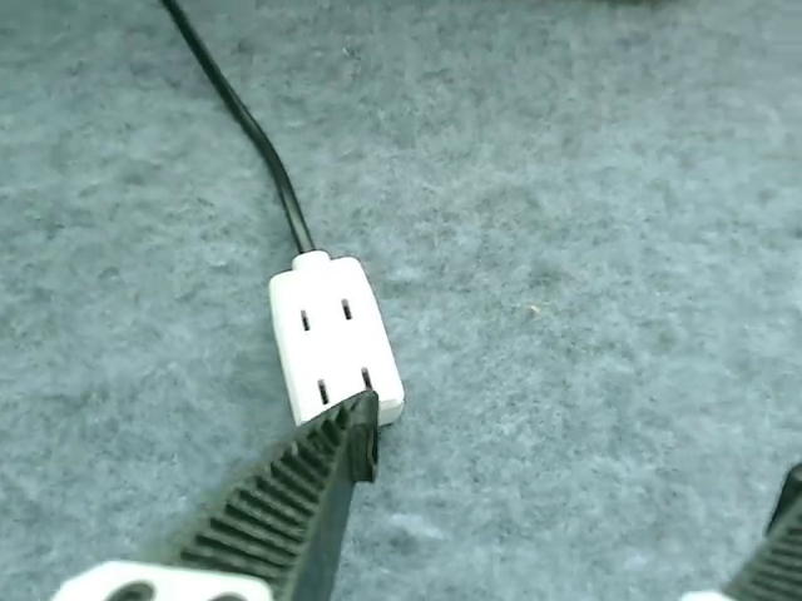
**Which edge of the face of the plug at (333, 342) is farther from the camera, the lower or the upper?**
the upper edge

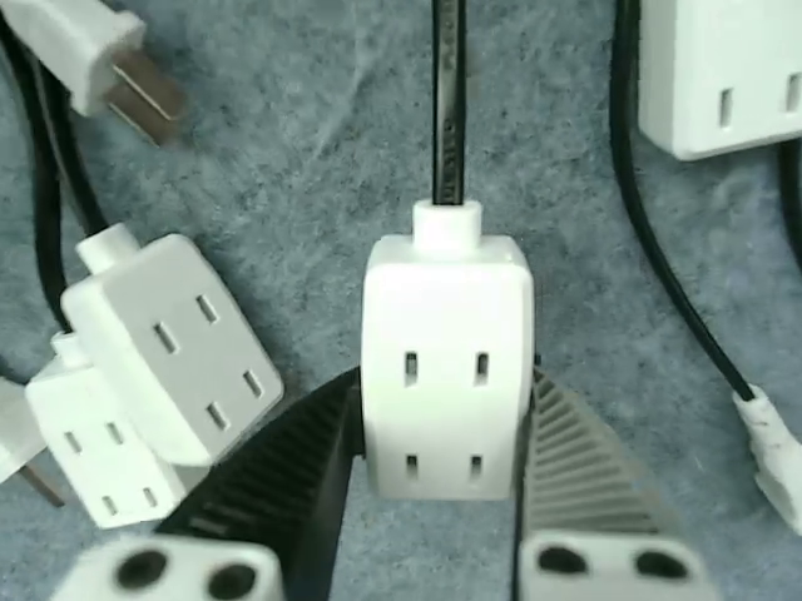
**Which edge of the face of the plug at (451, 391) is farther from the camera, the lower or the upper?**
the lower edge

